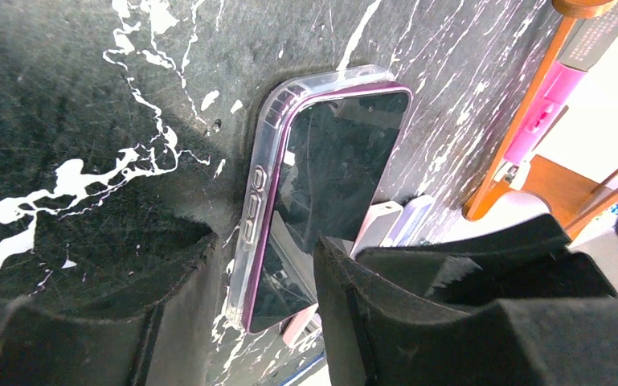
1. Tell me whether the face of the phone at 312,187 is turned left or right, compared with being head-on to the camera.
right
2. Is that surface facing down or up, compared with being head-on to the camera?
down
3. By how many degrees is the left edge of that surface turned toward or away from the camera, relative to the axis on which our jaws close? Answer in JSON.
{"direction": "toward", "degrees": 33}
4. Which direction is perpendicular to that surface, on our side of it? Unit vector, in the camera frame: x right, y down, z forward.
(0.61, 0.54, -0.59)
